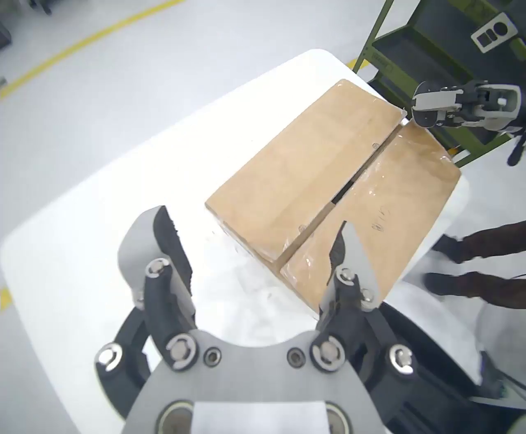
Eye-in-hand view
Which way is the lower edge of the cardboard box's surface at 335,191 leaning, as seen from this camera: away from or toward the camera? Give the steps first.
Normal (right, down, forward): x=0.06, y=-0.29, z=-0.96
Result: Toward.
